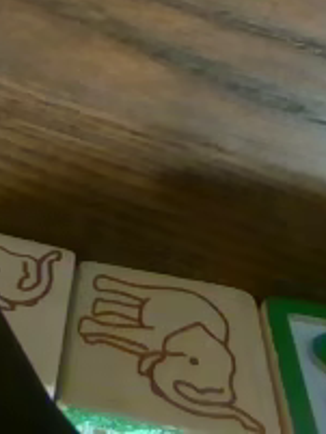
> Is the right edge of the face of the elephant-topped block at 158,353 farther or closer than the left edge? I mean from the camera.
farther
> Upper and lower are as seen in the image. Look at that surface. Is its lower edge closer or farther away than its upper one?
closer
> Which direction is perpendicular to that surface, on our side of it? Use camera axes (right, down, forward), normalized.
[0.16, -0.79, -0.60]
